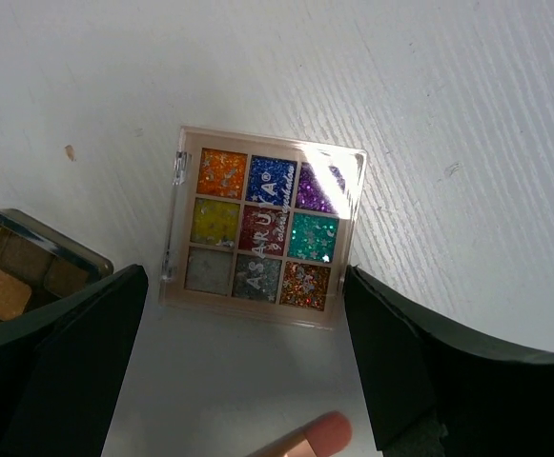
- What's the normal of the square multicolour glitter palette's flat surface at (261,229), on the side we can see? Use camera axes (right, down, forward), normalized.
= (-0.01, 0.08, -1.00)
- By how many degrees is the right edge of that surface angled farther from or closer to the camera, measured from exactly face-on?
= closer by 3 degrees
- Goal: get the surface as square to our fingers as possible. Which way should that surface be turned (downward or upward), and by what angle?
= turn it down by 45 degrees
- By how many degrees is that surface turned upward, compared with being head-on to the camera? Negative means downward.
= -5
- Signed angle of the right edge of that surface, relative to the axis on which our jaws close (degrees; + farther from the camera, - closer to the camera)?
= -3
